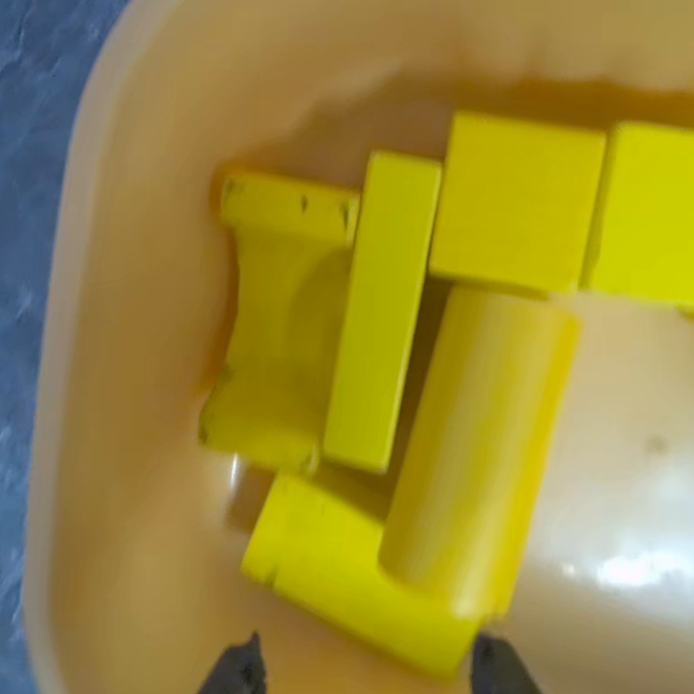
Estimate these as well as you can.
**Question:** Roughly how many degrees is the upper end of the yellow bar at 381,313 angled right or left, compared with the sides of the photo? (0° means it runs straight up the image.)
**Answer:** right by 10 degrees

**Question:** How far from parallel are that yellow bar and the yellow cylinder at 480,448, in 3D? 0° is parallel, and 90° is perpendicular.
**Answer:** 7 degrees

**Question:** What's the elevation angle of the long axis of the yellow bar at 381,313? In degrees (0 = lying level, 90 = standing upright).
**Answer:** 1 degree

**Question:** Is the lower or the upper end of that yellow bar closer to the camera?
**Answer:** upper

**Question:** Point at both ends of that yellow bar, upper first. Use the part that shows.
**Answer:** 409,155 and 353,467

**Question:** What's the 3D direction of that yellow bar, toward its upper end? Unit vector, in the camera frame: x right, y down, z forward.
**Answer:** x=0.17, y=-0.96, z=-0.24

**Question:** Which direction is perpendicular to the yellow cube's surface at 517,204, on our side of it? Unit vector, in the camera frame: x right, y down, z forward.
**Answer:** x=-0.18, y=0.17, z=-0.97

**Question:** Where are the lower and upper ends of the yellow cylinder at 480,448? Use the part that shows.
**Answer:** 441,609 and 517,295

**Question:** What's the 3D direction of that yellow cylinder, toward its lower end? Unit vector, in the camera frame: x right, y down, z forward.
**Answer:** x=-0.22, y=0.97, z=0.12

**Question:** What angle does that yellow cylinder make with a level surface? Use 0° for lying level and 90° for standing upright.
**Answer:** 6 degrees

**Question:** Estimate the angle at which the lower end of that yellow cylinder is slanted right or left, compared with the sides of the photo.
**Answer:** left by 14 degrees

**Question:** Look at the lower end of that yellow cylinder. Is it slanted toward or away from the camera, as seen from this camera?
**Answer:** away

